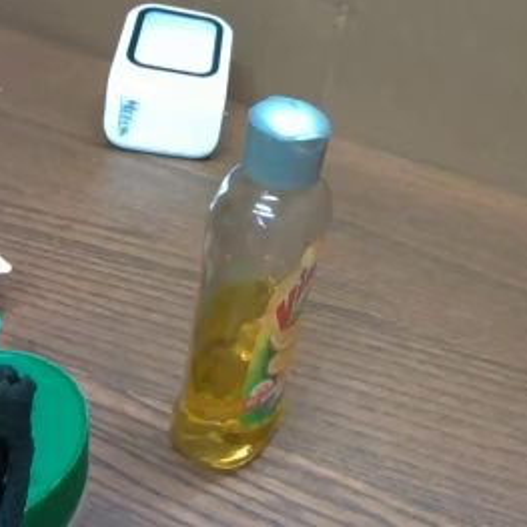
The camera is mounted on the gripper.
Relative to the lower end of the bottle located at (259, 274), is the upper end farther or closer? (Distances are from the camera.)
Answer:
Closer
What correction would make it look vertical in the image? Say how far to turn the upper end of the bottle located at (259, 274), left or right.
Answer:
Turn it left by 13°
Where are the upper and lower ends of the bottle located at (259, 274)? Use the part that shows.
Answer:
(299, 100) and (215, 467)
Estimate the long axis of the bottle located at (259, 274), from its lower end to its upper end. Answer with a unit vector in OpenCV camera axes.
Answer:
(0.19, -0.86, -0.48)
